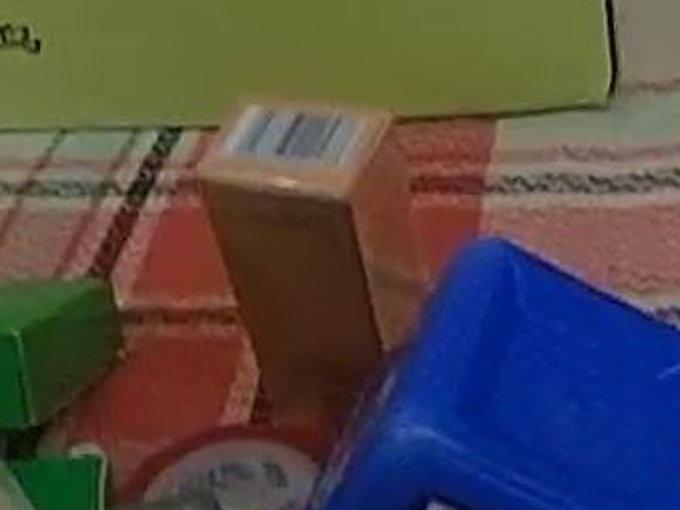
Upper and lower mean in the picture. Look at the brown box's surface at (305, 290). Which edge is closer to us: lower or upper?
The upper edge

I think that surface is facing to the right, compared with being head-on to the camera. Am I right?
No

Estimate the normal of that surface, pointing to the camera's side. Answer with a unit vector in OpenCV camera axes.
[-0.35, 0.70, -0.62]

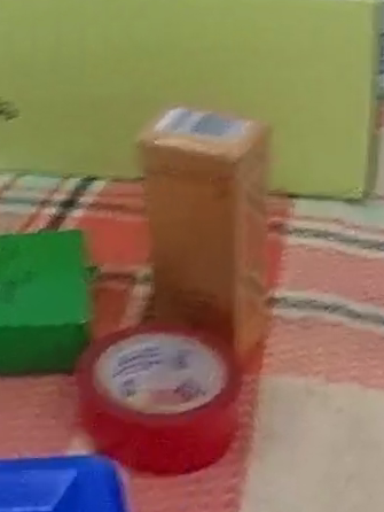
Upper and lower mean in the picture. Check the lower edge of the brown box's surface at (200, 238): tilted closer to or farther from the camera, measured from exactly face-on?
Farther from the camera

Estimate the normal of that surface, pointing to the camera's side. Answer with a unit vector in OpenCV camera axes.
[-0.38, 0.55, -0.74]

